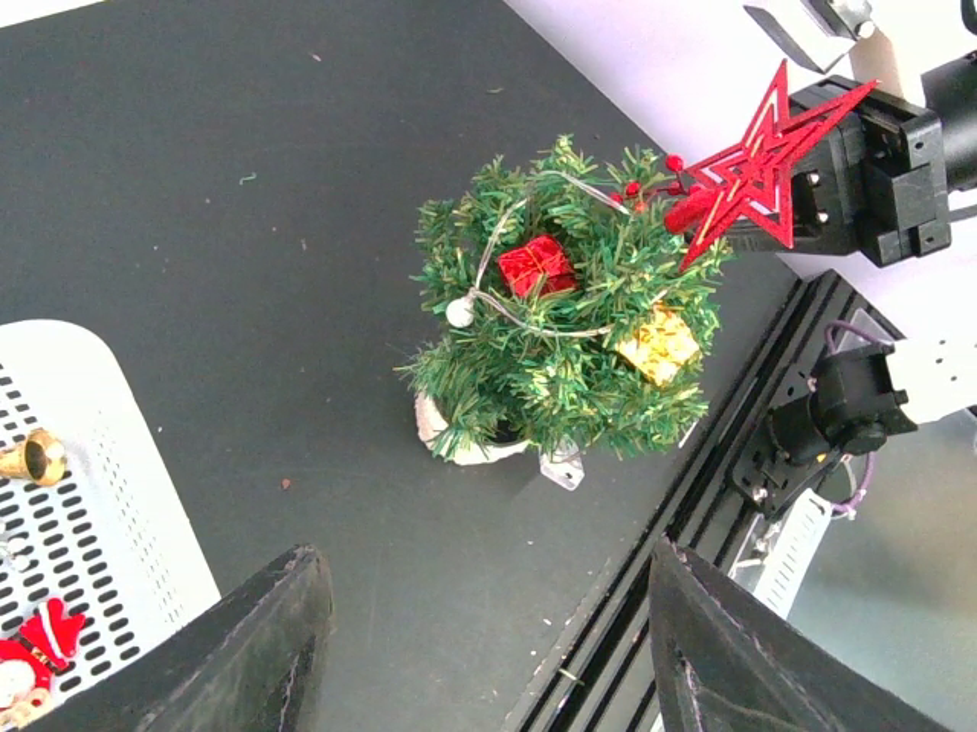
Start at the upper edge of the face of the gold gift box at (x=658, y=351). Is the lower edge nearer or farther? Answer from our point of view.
farther
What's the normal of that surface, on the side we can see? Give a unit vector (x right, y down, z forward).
[-0.03, 0.19, -0.98]
